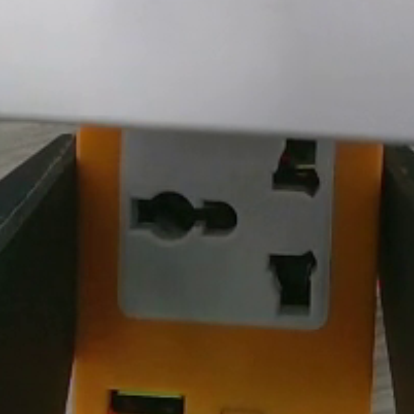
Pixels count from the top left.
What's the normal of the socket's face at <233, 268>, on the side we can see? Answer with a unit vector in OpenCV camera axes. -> [-0.14, 0.22, -0.97]
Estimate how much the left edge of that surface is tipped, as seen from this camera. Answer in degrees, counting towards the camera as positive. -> -7
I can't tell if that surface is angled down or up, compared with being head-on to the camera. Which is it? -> Down
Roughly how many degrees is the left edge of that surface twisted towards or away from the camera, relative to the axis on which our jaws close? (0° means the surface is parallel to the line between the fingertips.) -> 6° away from the camera
